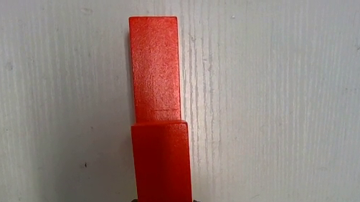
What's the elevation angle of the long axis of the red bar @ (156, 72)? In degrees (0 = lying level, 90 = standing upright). 0 deg
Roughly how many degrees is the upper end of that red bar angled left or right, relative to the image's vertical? 2 deg left
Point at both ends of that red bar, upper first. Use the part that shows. (154, 16) and (157, 121)
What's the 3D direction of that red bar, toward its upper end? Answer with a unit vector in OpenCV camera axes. (-0.02, -1.00, 0.04)
